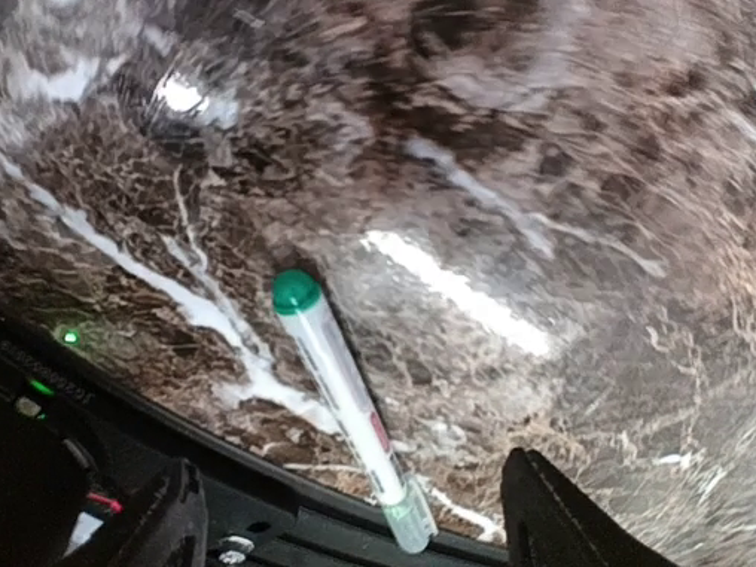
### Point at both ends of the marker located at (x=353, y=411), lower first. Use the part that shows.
(x=426, y=548) and (x=285, y=271)

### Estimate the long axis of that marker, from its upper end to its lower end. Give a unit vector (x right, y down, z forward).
x=0.28, y=0.78, z=0.56

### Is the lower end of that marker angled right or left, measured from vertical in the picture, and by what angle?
Right by 27°.

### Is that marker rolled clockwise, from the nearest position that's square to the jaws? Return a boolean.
False

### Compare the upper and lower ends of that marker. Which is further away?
Lower.

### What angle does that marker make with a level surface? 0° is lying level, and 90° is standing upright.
1°.

